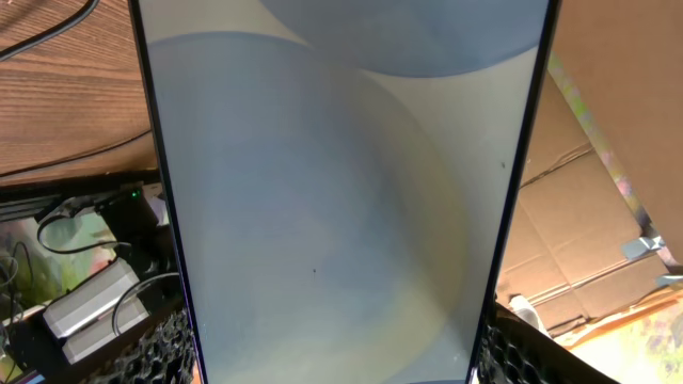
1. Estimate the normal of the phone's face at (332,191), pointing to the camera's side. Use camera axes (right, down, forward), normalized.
[-0.01, 0.34, -0.94]
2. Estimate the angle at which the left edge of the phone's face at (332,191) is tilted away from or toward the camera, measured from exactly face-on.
2° away from the camera
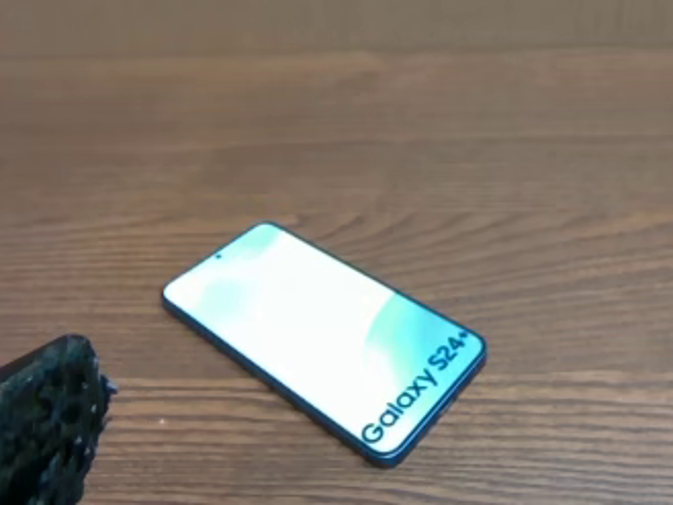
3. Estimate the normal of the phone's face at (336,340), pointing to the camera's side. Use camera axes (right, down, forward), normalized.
[-0.14, -0.76, -0.64]
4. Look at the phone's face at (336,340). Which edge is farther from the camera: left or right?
the left edge
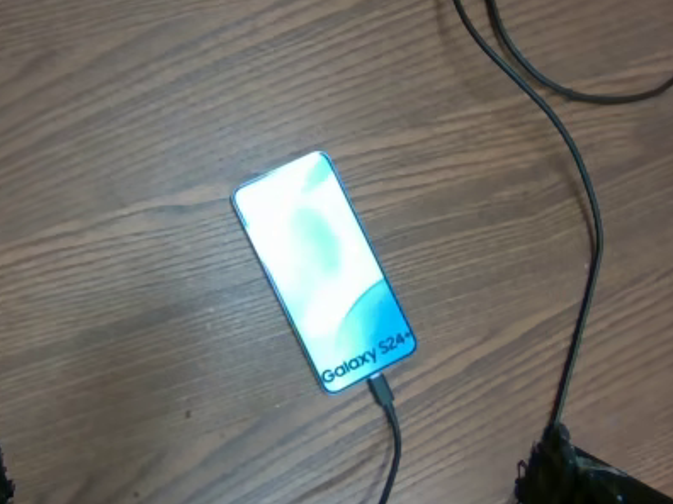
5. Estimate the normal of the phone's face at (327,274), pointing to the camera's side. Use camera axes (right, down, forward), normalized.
[0.23, -0.09, -0.97]
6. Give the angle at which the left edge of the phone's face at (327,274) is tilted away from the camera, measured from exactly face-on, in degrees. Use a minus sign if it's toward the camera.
-12
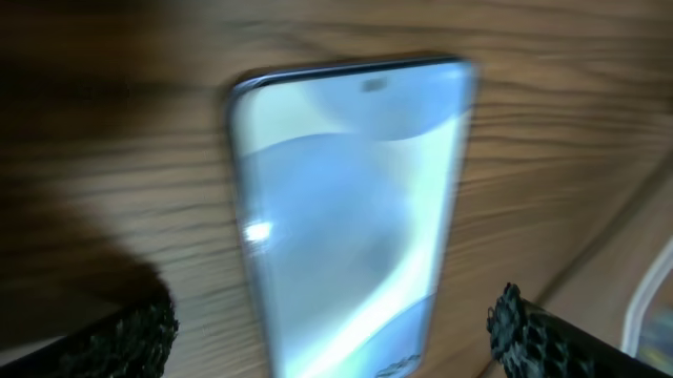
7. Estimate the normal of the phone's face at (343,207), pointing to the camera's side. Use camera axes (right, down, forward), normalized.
[0.50, 0.42, -0.76]
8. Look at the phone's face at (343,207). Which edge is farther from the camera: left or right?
the right edge
